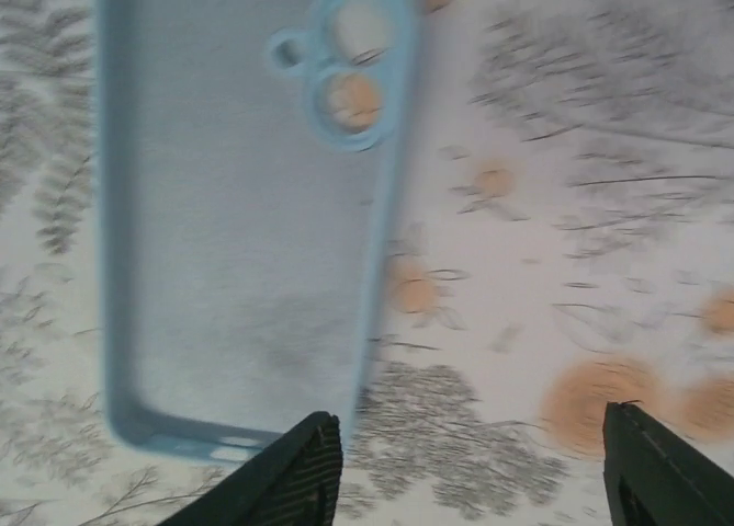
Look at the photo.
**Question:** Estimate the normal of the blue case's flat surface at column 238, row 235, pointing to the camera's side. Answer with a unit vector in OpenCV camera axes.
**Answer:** [-0.16, 0.32, -0.93]

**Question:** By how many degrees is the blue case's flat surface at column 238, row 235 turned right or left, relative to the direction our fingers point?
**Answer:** right by 4 deg

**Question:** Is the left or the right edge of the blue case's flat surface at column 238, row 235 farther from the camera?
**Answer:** the left edge

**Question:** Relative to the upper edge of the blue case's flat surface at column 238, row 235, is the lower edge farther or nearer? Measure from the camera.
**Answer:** farther

